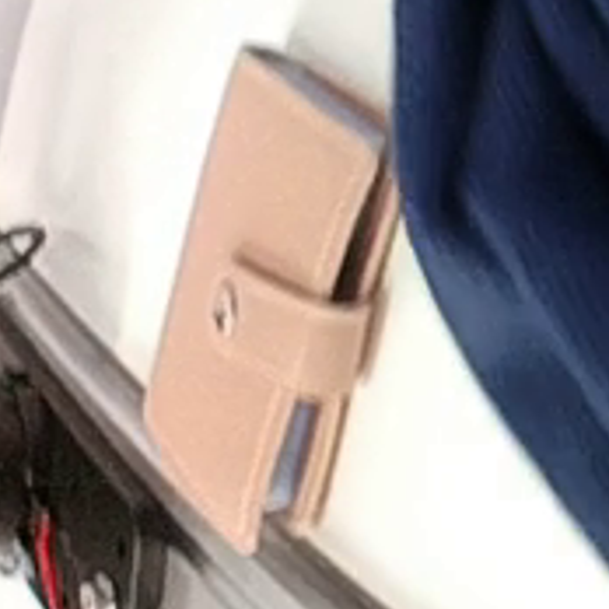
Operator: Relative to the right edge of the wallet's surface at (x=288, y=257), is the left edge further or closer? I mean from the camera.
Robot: further
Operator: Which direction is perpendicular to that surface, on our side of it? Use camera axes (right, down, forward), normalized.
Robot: (-0.82, -0.07, -0.58)
